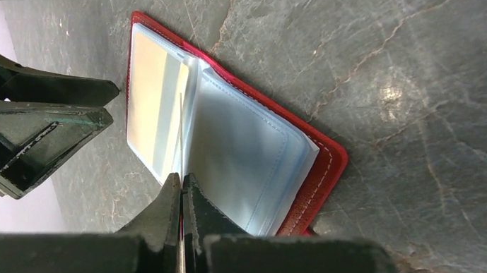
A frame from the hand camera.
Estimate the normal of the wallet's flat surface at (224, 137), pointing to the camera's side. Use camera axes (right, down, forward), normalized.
x=-0.69, y=0.19, z=-0.69

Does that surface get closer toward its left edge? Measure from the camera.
no

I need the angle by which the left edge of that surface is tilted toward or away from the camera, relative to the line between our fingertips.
54 degrees away

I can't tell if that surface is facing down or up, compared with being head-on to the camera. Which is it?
down

